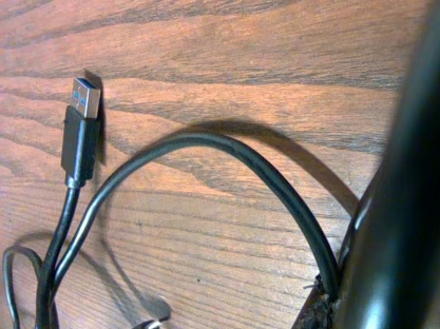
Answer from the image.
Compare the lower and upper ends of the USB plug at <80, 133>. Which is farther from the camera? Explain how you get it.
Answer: Ends: lower <74, 187>; upper <86, 79>
Axis, upper to lower (right, down, forward): x=-0.24, y=0.89, z=0.39
Result: lower
